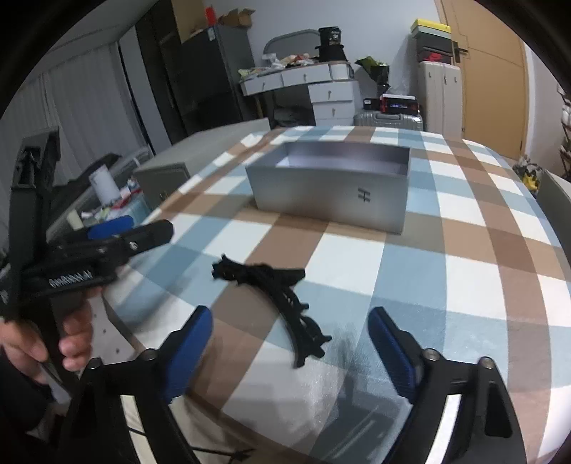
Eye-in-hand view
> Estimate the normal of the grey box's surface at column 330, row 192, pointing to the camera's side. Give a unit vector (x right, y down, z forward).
[-0.49, 0.61, -0.62]
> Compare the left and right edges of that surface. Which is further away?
Left.
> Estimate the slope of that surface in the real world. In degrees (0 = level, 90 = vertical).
89°.
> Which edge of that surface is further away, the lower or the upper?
Lower.
